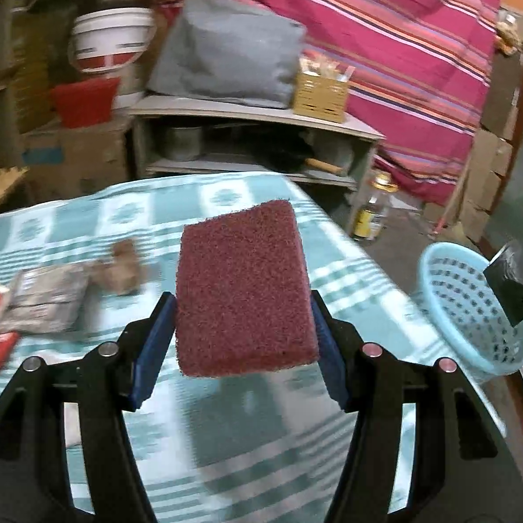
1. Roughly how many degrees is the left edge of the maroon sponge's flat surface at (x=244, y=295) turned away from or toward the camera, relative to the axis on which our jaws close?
16° away from the camera
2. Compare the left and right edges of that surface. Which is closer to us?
the right edge
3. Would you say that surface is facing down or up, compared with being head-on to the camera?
up
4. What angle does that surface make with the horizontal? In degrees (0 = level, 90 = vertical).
22°
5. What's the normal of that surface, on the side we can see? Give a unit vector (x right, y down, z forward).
[-0.20, -0.57, -0.79]
